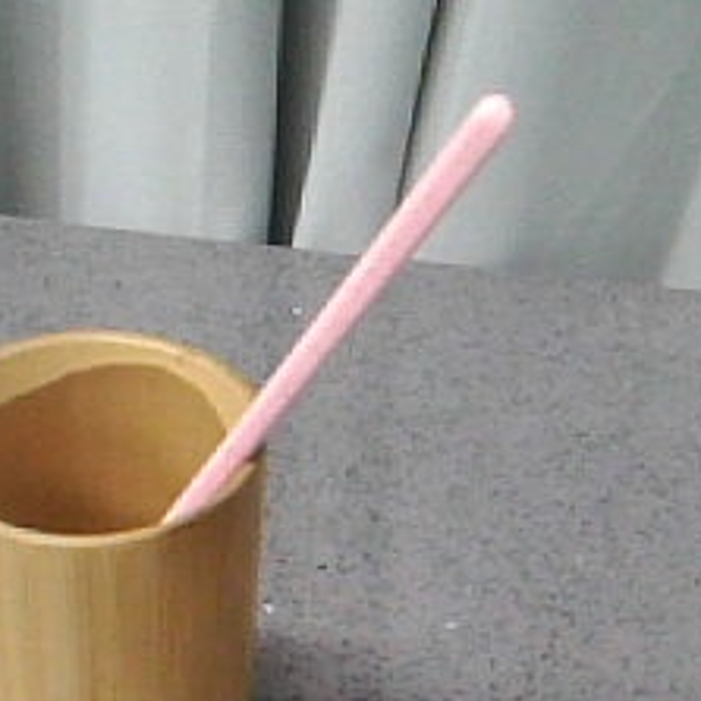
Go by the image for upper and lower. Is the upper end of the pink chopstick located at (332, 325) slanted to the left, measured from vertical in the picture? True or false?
false

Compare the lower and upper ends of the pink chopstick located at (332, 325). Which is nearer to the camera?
upper

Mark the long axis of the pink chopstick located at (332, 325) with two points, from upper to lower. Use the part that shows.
(508, 99) and (172, 529)

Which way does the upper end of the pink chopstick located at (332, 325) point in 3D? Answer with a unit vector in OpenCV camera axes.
x=0.55, y=-0.68, z=-0.49

